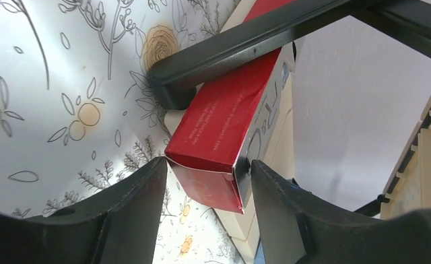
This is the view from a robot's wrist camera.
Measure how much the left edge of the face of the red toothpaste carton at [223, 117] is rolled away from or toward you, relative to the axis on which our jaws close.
13 degrees away
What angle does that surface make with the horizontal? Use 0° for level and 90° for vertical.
88 degrees
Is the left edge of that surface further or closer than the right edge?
further
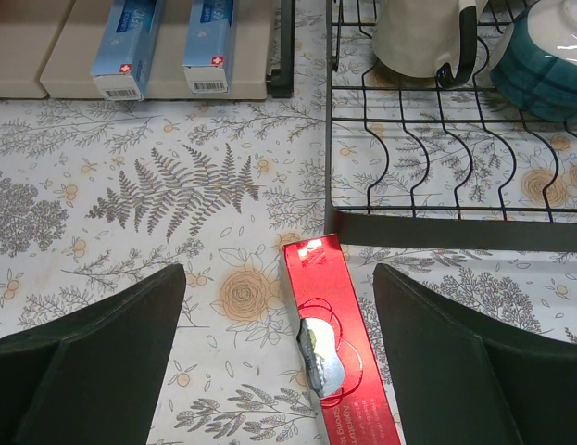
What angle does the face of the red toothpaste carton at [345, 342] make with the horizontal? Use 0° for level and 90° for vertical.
2 degrees
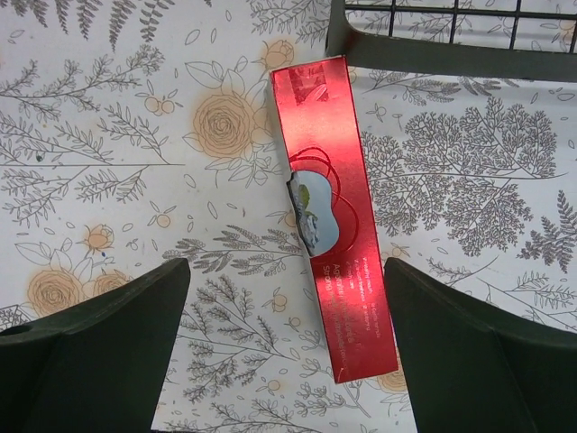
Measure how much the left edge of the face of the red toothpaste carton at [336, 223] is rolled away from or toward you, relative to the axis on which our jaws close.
2 degrees toward
